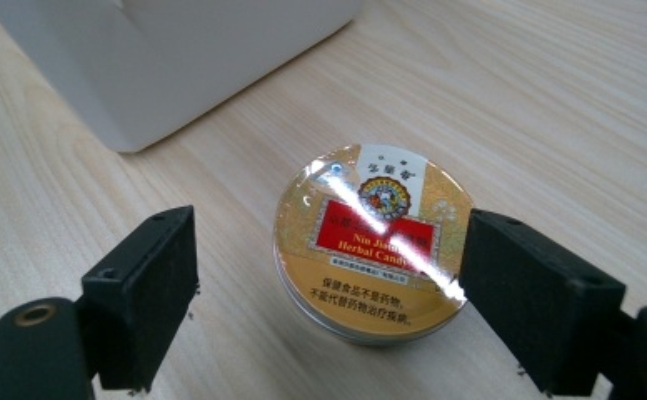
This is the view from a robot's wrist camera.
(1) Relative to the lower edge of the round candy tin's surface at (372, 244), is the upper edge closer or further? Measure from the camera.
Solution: further
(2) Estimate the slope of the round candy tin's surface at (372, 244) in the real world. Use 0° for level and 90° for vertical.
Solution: 1°
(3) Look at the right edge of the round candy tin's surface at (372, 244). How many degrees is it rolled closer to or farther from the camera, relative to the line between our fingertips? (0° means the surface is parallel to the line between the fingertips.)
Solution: closer by 2°
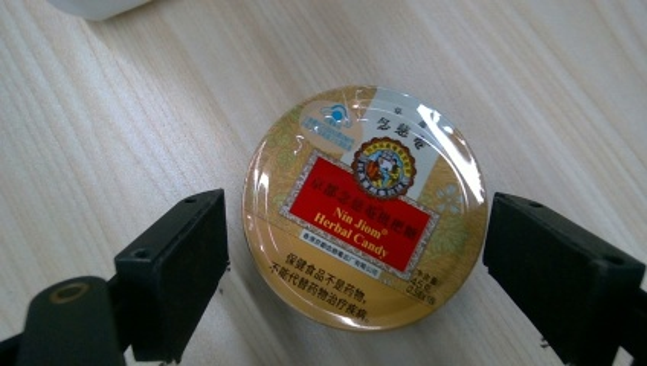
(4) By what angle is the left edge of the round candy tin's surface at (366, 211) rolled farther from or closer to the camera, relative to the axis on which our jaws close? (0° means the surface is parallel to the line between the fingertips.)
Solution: closer by 2°
